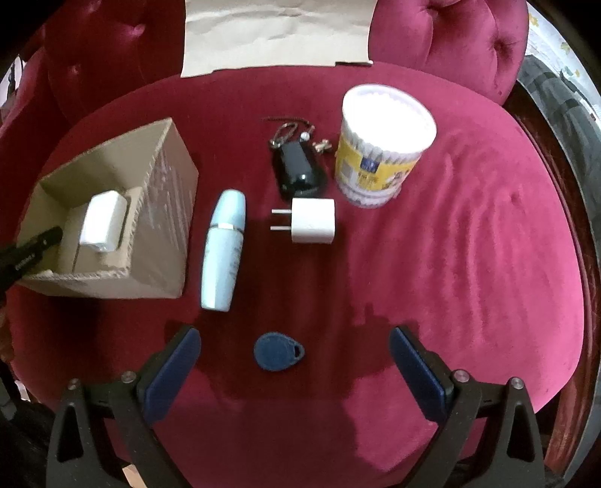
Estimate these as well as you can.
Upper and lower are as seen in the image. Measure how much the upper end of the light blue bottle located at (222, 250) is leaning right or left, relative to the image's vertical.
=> Right by 9°
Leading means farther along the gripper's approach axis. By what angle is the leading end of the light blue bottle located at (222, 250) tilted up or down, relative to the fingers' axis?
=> Up by 60°
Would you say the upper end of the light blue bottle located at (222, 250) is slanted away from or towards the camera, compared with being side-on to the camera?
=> Away from the camera
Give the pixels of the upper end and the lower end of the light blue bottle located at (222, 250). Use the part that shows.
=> (234, 189) and (215, 310)
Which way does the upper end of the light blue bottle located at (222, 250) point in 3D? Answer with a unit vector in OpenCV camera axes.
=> [0.06, -0.94, 0.33]
